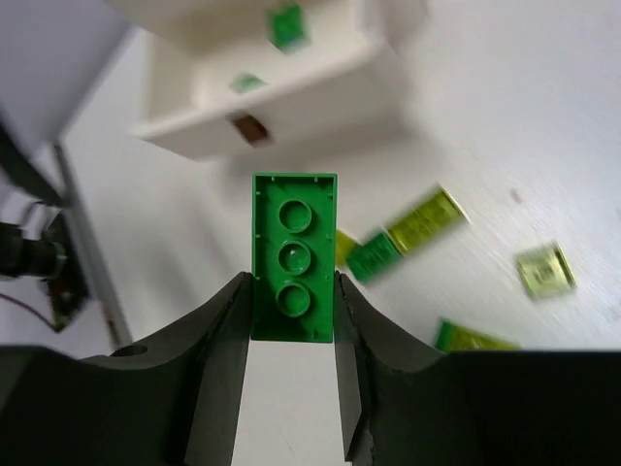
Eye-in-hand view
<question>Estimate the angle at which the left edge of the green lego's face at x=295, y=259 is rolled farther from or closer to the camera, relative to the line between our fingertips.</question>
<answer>3° farther.</answer>
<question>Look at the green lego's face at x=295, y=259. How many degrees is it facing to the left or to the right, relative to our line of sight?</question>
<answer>5° left.</answer>
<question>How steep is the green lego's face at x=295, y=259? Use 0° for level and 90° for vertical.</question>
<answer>30°.</answer>
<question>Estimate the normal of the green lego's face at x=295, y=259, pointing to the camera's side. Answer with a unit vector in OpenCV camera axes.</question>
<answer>x=-0.05, y=-0.03, z=-1.00</answer>
